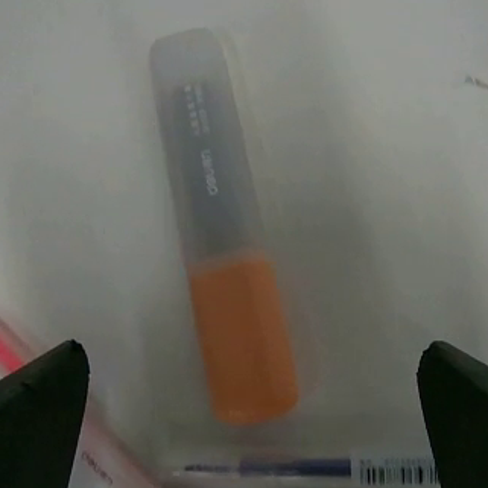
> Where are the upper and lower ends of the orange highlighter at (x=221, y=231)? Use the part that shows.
(x=177, y=32) and (x=263, y=421)
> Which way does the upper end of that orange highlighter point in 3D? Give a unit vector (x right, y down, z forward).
(-0.20, -0.88, 0.44)
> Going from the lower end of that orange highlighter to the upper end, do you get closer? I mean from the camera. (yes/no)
no
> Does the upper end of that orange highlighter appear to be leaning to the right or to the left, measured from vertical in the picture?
to the left
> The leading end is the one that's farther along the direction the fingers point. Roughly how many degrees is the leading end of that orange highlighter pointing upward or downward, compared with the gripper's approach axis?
17° upward
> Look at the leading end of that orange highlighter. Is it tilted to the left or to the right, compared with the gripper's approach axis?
to the left
